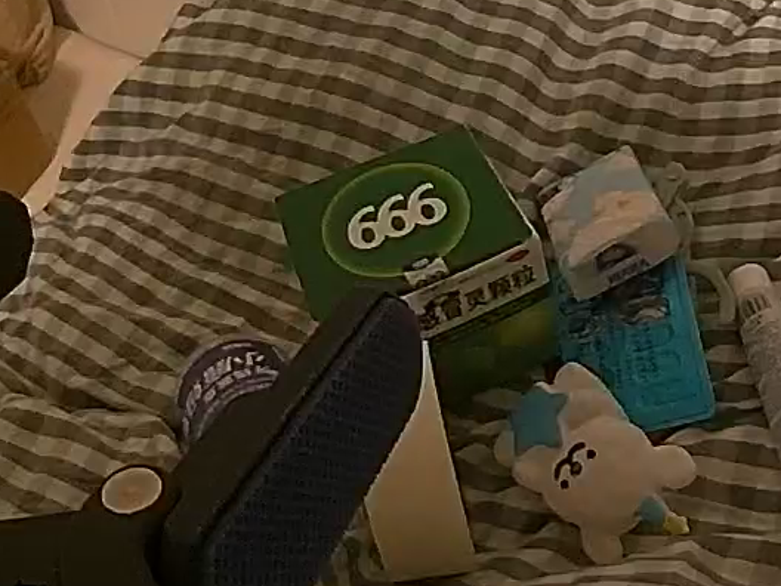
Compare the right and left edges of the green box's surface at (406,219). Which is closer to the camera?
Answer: right
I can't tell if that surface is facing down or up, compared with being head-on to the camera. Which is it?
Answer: up
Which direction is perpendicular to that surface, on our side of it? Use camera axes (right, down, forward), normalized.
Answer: x=-0.23, y=-0.61, z=-0.76
